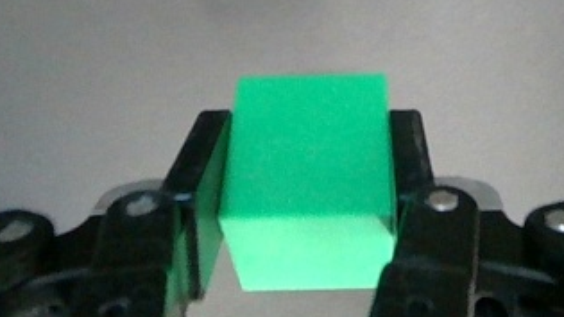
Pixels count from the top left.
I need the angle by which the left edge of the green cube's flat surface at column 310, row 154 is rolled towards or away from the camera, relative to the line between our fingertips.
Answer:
2 deg away
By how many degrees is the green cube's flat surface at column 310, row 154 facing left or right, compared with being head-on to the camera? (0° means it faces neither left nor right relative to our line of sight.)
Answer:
7 deg left
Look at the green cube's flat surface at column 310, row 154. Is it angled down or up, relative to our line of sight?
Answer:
Up
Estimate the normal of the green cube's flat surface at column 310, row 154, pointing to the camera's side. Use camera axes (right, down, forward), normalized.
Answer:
[-0.12, -0.57, -0.81]
